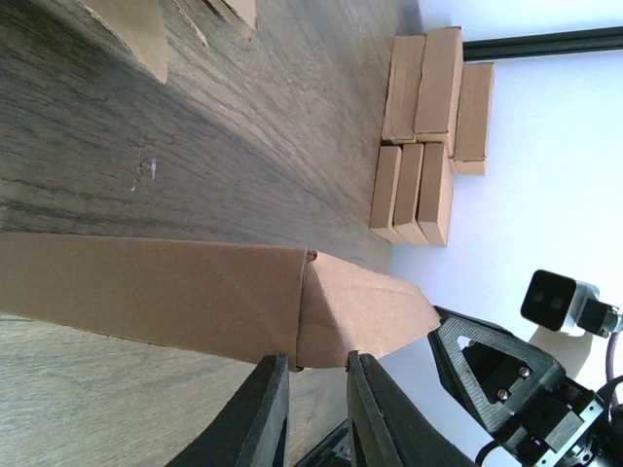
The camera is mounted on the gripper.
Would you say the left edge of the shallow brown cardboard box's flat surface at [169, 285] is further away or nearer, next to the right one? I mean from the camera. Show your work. Normal (right, down, forward): x=-0.36, y=-0.23, z=-0.90
Result: further away
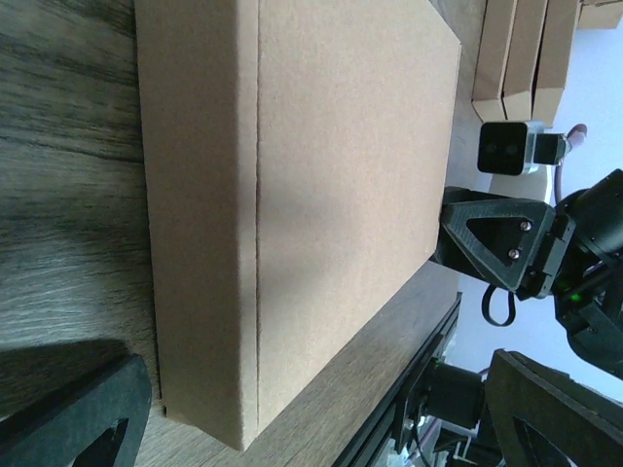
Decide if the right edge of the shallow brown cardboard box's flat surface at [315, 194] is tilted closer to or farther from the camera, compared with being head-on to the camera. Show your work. Normal (right, down, forward): x=0.86, y=0.16, z=-0.49
Result: farther
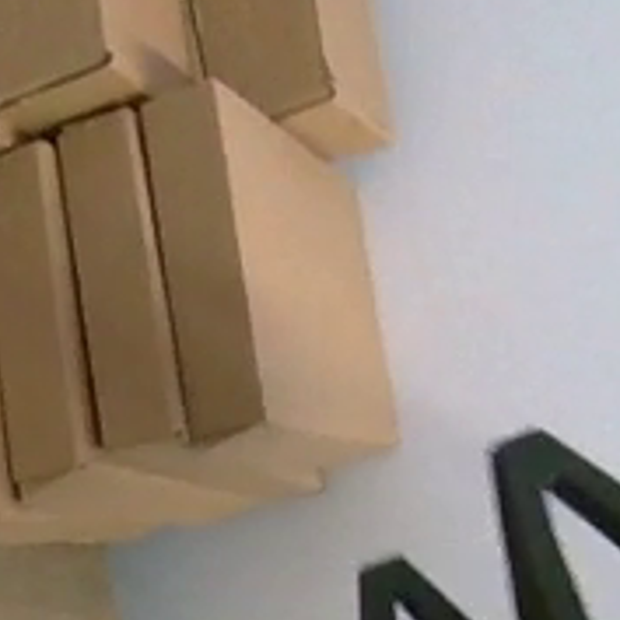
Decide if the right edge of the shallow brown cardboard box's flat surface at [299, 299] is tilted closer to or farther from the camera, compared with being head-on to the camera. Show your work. Normal (right, down, forward): x=0.94, y=-0.23, z=-0.26
Result: farther
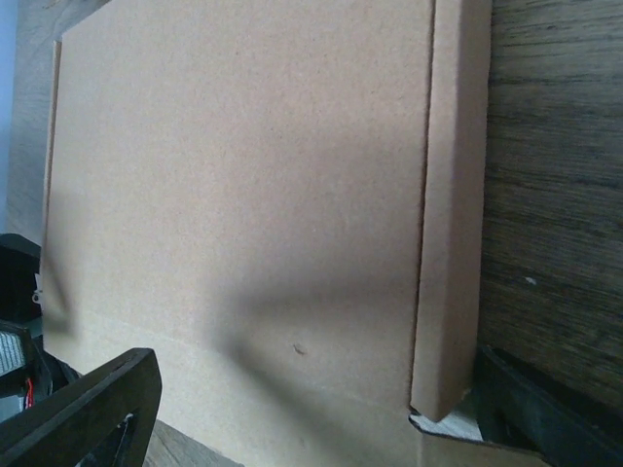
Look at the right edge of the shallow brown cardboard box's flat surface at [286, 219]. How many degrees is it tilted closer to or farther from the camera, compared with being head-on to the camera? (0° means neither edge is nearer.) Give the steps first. Normal (right, down, forward): x=-0.60, y=-0.01, z=-0.80
Result: 41° closer
